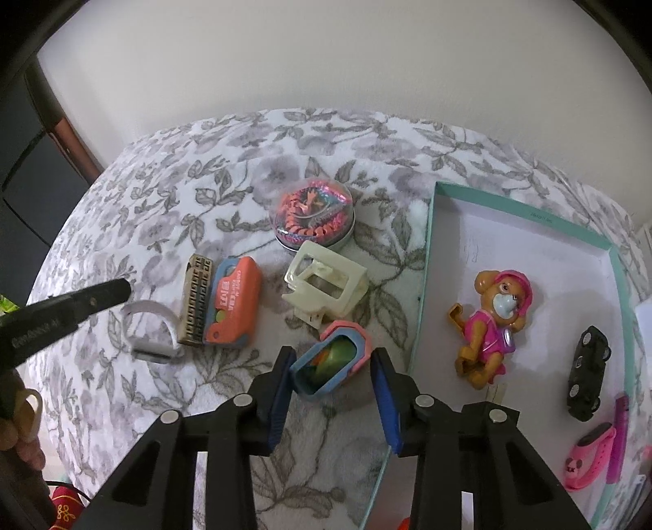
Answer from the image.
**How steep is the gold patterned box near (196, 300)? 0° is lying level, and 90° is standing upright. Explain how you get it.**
Ends: upper (203, 255); lower (191, 345)
Axis, lower to upper (right, down, forward): x=-0.18, y=-0.75, z=0.64
Up: x=-0.16, y=-0.51, z=-0.85
Result: 8°

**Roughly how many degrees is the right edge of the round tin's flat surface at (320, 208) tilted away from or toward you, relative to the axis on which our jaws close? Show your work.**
Normal (right, down, forward): x=-0.22, y=-0.29, z=-0.93
Line between the fingertips: x=1.00, y=0.00, z=-0.01
Result: 12° toward me

